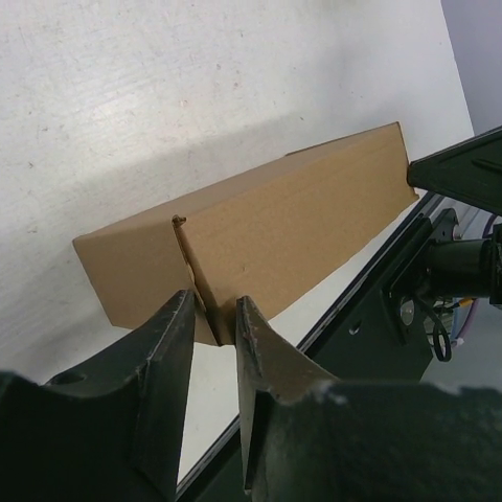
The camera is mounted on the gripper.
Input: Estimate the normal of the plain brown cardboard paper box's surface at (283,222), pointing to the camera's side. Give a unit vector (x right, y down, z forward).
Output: (0.70, -0.09, -0.71)
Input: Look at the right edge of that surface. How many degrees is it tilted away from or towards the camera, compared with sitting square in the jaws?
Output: away by 42°
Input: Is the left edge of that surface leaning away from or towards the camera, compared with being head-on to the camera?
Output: towards
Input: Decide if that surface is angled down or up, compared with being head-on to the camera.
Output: up
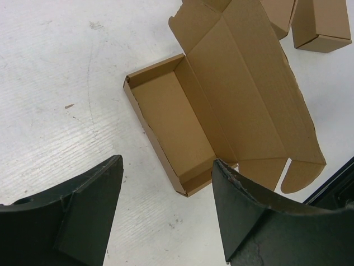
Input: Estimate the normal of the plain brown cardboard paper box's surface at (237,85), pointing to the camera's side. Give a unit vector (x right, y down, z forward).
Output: (-0.81, 0.45, -0.37)
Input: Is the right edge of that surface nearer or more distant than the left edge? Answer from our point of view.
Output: nearer
